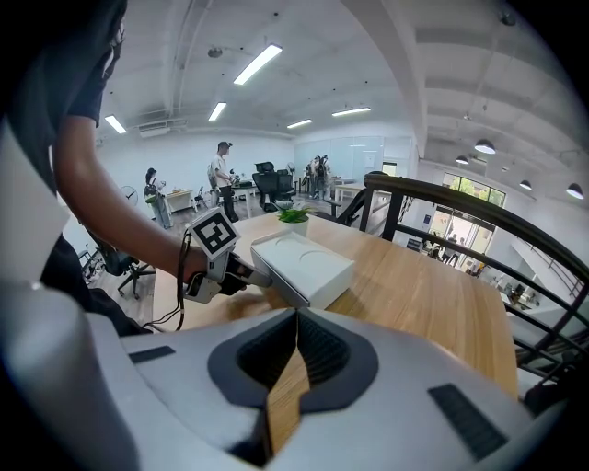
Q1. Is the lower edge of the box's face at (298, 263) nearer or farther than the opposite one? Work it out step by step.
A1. Normal (right, down, forward): (-0.06, -0.89, -0.46)
Result: nearer

